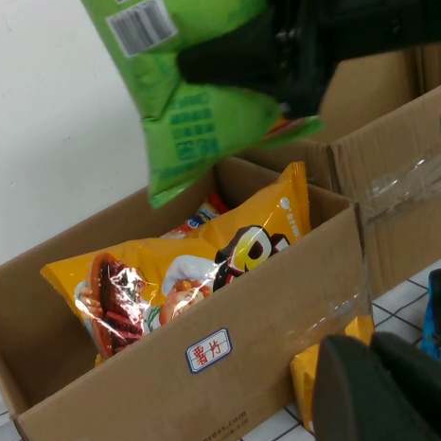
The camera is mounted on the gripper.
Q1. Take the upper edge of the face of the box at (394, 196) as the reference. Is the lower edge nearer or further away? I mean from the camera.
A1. further away

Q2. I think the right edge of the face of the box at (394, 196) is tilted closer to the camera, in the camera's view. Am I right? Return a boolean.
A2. false

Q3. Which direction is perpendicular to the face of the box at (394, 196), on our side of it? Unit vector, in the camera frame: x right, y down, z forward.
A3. x=0.51, y=0.37, z=-0.78

